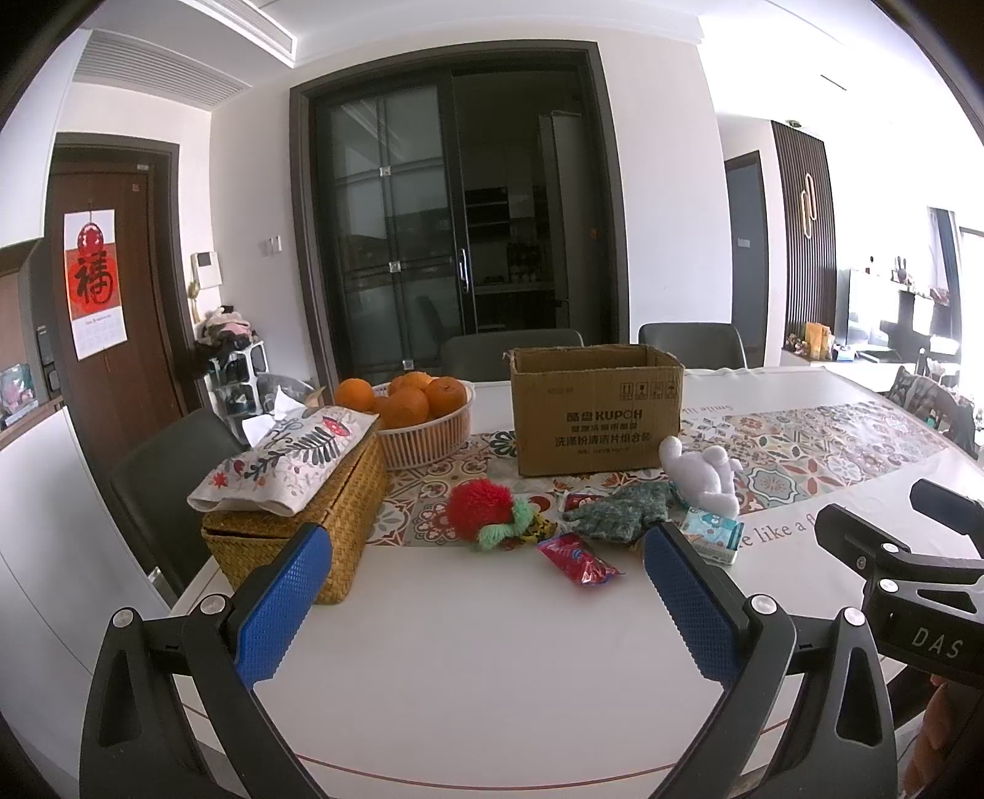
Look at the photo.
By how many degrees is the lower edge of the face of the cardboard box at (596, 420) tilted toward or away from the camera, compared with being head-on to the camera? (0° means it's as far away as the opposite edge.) 24 degrees away
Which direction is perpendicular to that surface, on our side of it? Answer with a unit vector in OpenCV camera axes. x=-0.05, y=0.35, z=-0.94
